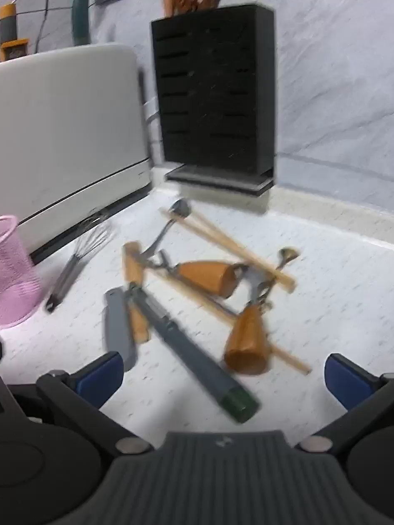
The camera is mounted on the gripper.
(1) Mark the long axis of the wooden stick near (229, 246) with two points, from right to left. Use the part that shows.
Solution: (297, 284) and (159, 210)
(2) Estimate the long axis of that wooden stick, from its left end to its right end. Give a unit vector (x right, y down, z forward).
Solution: [0.64, 0.40, -0.65]
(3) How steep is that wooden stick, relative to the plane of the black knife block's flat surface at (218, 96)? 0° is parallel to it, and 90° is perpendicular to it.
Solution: 18 deg
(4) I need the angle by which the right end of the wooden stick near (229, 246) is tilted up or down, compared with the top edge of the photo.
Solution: 28 deg down
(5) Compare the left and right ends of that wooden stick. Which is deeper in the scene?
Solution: The left end
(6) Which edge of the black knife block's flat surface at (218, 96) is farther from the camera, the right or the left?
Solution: The left edge
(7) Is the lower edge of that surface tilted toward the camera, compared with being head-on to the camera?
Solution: No
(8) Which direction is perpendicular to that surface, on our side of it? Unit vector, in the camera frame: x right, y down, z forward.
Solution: [-0.52, 0.56, -0.64]
